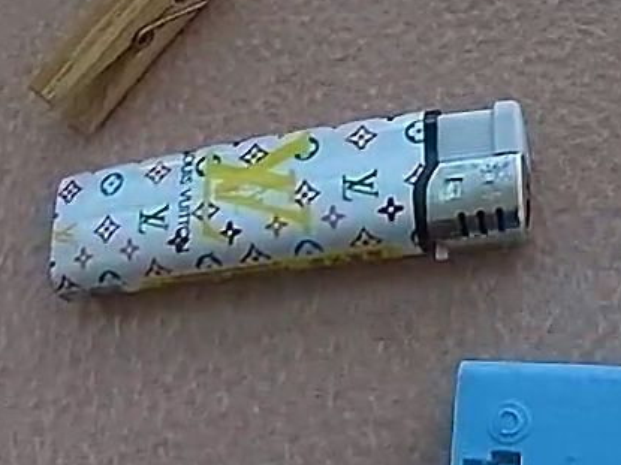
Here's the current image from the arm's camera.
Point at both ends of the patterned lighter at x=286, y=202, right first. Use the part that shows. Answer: x=529, y=167 and x=45, y=246
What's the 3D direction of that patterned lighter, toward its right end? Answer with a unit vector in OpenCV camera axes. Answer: (0.95, -0.14, -0.28)
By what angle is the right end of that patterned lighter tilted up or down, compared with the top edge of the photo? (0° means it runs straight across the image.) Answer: 9° up
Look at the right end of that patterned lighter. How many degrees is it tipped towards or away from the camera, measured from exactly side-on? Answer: 19° towards the camera
